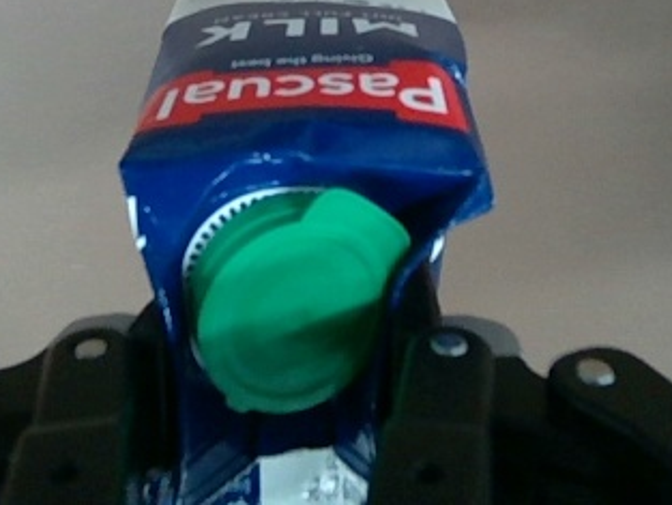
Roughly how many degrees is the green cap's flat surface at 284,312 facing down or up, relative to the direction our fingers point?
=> 3 deg down
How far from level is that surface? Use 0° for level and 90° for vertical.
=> 9 deg
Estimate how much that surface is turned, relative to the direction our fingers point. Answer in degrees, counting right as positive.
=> 6
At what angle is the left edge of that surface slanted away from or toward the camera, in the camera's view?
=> 1 deg toward the camera
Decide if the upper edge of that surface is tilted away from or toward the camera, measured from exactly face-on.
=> toward the camera
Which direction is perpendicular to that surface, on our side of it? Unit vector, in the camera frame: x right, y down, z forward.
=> (0.07, 0.41, -0.91)
